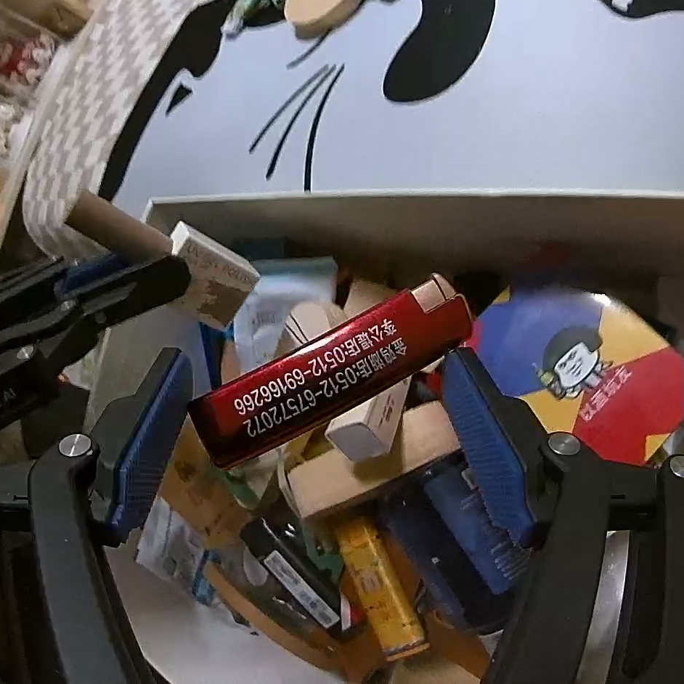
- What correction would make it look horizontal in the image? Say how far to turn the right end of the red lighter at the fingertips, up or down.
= turn it down by 30 degrees
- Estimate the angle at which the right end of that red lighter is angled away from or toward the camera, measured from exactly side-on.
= away by 5 degrees
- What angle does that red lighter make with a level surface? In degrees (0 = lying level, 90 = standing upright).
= 27 degrees
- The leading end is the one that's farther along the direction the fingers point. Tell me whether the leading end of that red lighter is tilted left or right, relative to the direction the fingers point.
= right
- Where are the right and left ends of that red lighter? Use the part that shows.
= x=461, y=294 and x=202, y=442
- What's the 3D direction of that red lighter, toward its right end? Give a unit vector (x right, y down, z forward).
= [0.86, -0.50, 0.13]
